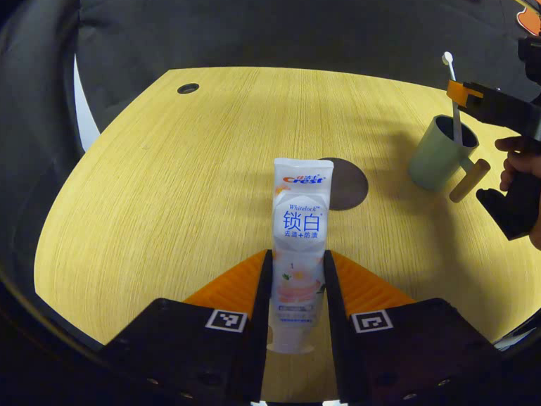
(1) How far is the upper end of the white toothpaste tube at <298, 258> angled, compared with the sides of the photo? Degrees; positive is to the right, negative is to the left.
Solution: 4
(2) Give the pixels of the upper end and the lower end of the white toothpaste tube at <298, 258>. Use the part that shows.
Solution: <304, 159> and <290, 353>
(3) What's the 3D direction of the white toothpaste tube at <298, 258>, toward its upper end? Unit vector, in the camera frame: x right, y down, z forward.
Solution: [0.08, -1.00, 0.03]
